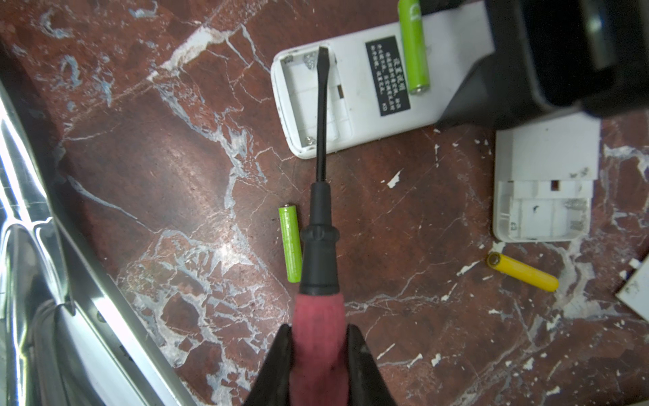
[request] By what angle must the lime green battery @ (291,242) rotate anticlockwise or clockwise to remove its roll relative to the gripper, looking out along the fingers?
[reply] turn it 8° clockwise
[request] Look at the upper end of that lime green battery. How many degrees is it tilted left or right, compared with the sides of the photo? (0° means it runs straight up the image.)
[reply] 8° left
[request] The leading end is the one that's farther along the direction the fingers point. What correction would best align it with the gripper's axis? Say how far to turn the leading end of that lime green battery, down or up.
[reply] turn it 68° down
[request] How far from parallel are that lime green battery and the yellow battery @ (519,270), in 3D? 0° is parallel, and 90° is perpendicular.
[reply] 60°
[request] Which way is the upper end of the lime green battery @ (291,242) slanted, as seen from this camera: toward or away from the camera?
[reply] toward
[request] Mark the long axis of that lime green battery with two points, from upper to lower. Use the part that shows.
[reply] (285,204) and (296,282)
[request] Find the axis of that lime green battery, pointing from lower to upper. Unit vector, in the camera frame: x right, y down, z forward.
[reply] x=-0.13, y=-0.99, z=-0.08
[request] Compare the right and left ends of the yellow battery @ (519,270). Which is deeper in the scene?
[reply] right
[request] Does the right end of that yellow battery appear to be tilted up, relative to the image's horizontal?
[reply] no
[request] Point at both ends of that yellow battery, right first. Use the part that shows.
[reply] (558,287) and (487,256)
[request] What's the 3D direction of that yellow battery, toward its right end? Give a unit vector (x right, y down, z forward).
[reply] x=0.92, y=0.37, z=0.11
